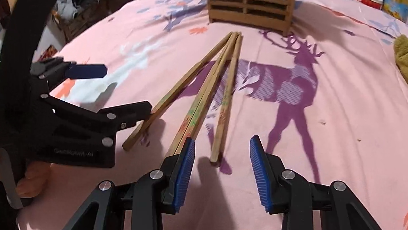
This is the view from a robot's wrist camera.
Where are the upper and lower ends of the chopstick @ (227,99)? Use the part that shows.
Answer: (240,32) and (214,166)
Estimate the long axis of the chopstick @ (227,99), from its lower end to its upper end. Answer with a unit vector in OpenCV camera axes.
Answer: [0.23, -0.81, 0.54]
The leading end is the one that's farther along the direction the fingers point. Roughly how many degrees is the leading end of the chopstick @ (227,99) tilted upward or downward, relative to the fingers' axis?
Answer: 35° upward
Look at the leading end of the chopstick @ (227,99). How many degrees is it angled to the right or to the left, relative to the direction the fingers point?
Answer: 11° to the right
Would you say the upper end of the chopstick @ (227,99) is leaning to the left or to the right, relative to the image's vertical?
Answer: to the right
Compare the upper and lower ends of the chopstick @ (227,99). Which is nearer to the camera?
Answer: the lower end
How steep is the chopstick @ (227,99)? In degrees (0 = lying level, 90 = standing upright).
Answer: 0°
